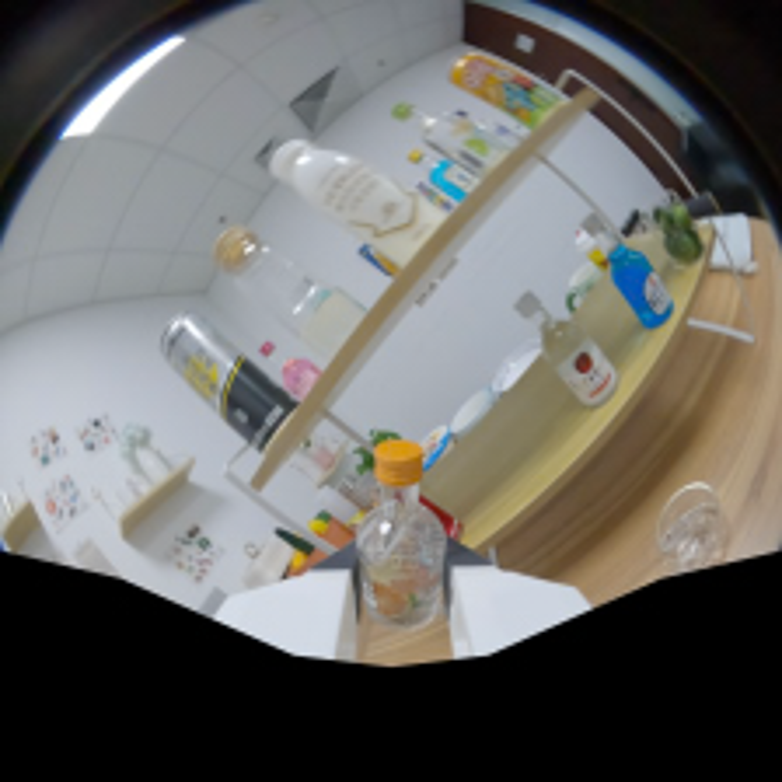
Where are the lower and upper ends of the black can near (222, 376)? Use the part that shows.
(278, 429) and (171, 321)

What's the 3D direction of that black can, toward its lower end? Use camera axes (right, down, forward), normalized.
x=0.75, y=0.65, z=0.09

